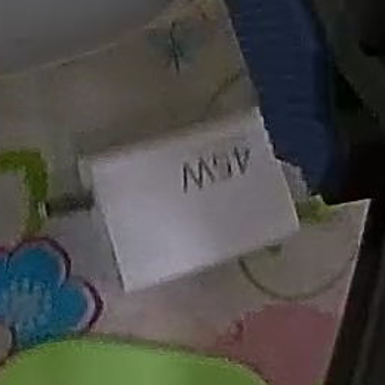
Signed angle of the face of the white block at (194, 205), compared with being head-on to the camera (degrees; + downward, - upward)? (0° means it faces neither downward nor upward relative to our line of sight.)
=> 0
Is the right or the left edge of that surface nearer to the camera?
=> Left.
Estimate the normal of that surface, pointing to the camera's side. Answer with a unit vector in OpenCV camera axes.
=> x=0.24, y=-0.01, z=-0.97
